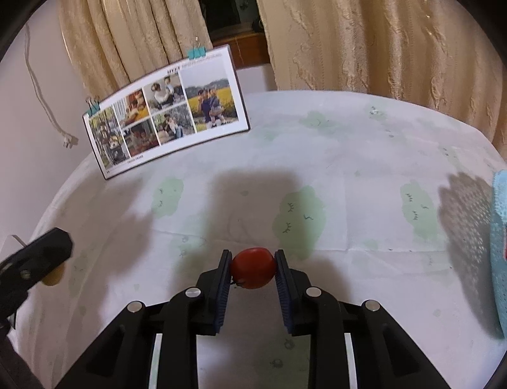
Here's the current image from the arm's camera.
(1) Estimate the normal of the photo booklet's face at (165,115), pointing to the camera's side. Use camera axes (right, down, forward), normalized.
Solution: x=0.07, y=0.44, z=-0.89
